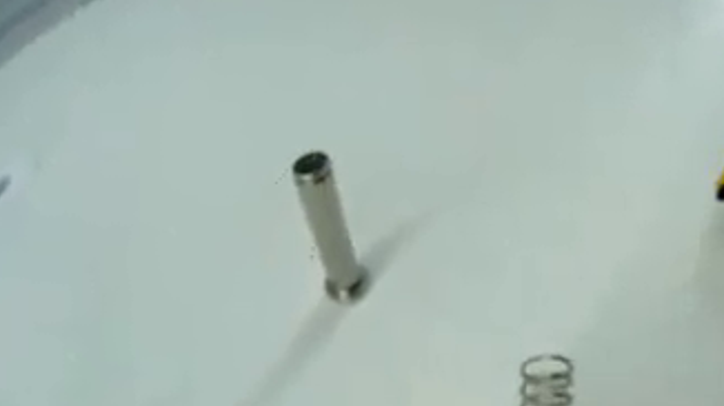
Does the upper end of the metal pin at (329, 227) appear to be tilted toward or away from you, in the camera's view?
Toward me.
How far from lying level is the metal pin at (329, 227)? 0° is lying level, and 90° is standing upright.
88 degrees.
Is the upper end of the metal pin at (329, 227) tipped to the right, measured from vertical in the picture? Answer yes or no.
No.
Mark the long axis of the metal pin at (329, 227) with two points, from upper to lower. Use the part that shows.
(307, 154) and (353, 300)
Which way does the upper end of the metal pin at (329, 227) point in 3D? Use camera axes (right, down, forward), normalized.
x=-0.16, y=-0.71, z=-0.69
